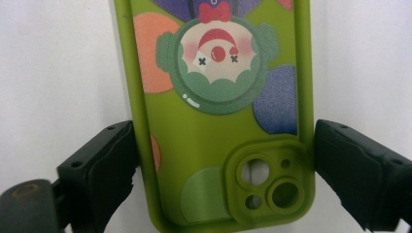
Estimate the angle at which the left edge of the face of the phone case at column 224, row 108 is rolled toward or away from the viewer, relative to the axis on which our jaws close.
3 deg toward the viewer.

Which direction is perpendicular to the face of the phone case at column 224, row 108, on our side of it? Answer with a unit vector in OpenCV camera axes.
(0.06, 0.14, -0.99)

